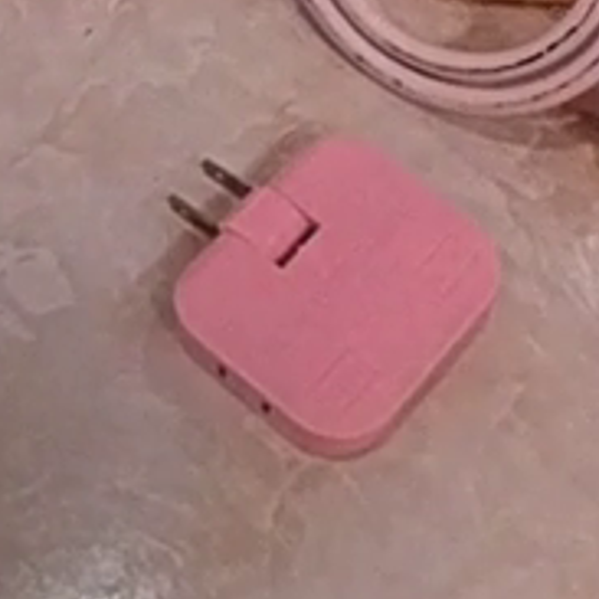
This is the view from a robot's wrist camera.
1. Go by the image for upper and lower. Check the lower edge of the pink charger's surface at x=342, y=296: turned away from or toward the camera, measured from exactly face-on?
Toward.
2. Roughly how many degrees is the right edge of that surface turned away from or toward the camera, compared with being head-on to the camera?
7° away.
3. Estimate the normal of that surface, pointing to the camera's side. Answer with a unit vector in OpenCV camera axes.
(0.07, -0.38, -0.92)
